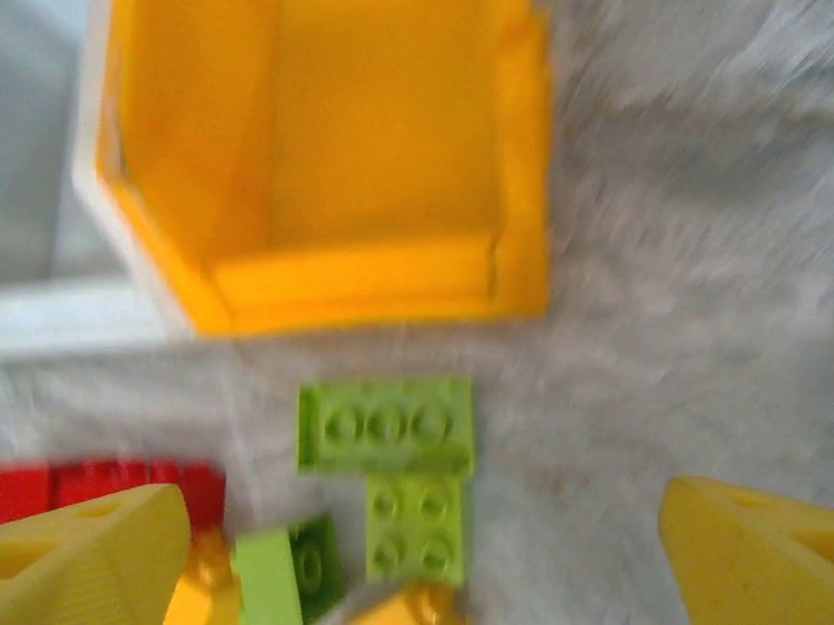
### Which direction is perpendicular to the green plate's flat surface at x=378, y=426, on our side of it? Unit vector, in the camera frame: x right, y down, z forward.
x=-0.26, y=-0.15, z=-0.95

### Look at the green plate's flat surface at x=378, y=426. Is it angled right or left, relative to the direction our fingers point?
Left.

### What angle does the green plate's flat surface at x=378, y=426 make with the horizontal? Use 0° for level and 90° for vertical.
1 degree.

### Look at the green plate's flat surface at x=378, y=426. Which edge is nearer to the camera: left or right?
Right.

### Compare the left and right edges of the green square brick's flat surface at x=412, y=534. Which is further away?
Left.

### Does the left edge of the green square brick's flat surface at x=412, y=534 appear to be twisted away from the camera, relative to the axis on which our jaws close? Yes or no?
Yes.

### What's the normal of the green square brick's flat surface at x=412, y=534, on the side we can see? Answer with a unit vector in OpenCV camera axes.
x=-0.23, y=-0.21, z=-0.95

